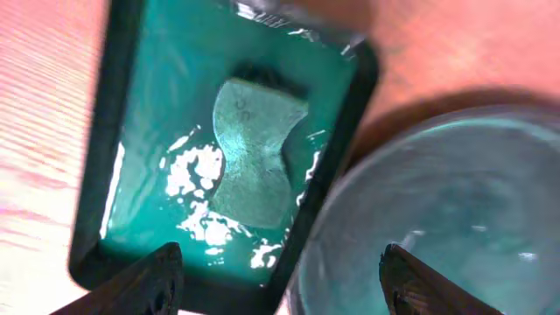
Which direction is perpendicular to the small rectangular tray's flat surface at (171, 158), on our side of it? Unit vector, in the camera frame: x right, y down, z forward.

x=0.07, y=0.31, z=-0.95

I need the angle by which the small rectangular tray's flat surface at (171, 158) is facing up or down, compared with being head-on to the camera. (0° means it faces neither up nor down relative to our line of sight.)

19° down

